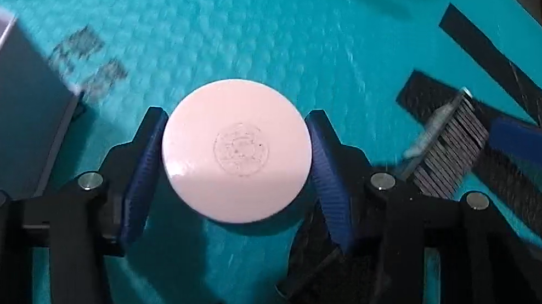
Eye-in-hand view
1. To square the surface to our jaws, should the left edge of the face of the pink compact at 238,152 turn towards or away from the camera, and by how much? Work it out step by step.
Normal (right, down, forward): [0.17, -0.20, -0.97]
Line between the fingertips: [0.99, -0.02, 0.13]
Result: turn it away from the camera by 3°
